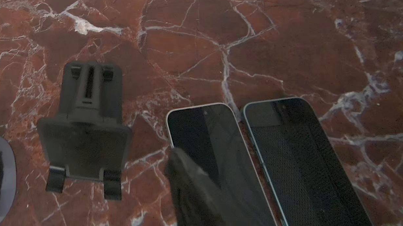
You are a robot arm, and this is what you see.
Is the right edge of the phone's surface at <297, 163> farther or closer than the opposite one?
Farther.
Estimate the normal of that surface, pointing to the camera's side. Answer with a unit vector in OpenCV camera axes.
(0.40, -0.14, -0.91)
